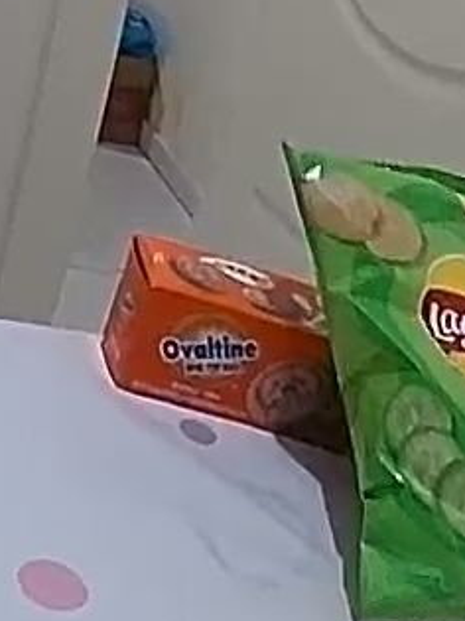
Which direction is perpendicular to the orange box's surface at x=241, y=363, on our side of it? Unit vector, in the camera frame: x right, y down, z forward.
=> x=0.15, y=0.50, z=-0.85
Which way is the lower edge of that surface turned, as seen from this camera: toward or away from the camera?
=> away
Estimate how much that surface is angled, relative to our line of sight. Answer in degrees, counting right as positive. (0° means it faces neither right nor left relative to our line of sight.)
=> 10
